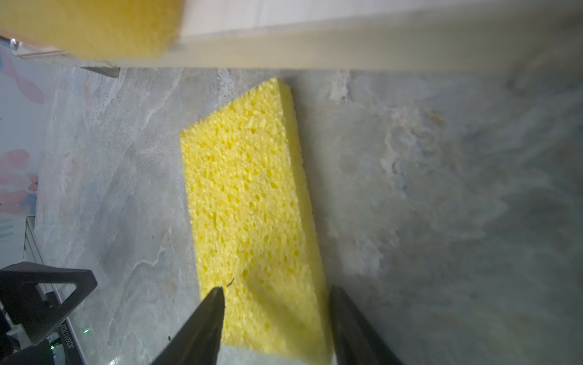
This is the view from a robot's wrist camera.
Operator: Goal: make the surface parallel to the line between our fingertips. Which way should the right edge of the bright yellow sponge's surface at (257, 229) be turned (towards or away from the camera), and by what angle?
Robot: turn it 31° away from the camera
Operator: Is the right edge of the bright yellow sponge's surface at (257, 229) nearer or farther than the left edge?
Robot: nearer
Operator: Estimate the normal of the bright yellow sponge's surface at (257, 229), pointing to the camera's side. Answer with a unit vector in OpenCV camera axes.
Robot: x=-0.44, y=0.01, z=-0.90
